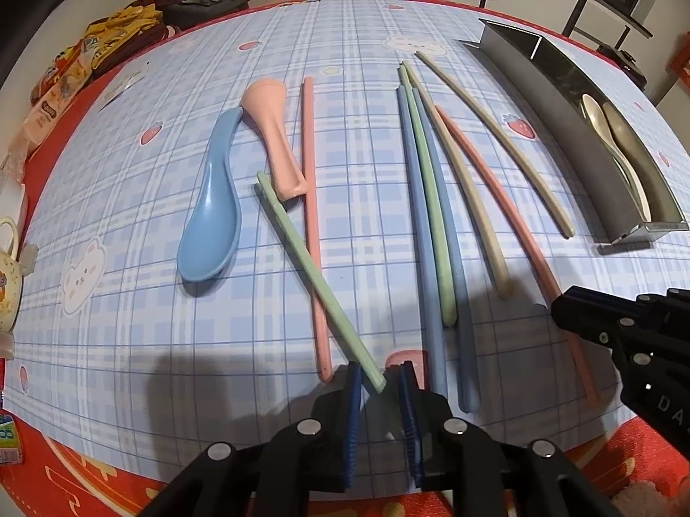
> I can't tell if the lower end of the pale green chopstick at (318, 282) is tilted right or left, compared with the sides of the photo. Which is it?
right
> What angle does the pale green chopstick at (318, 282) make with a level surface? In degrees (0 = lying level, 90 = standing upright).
2°
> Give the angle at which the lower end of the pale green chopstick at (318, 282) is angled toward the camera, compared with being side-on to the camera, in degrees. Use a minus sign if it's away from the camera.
23
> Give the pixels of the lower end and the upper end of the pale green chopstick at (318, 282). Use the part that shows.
(384, 390) and (258, 172)
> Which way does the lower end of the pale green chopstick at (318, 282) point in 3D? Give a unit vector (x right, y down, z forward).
[0.50, 0.79, -0.35]
